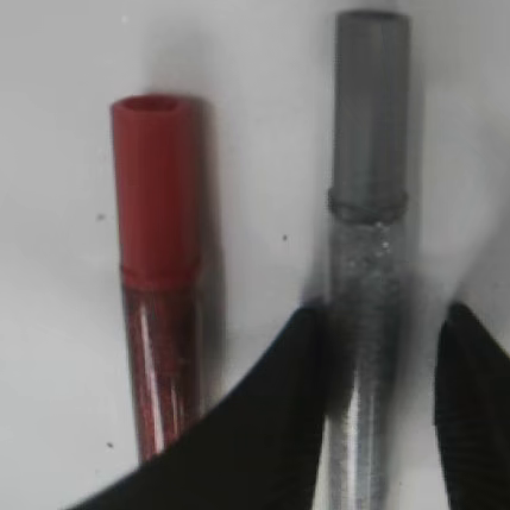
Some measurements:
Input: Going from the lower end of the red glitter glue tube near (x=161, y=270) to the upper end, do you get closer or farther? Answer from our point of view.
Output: Closer.
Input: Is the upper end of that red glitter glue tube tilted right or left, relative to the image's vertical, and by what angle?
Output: 2 deg left.
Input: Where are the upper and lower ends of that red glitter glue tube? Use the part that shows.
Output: (x=155, y=95) and (x=165, y=457)
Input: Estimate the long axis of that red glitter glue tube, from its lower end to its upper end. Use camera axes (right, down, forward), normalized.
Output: (0.02, -0.90, -0.45)
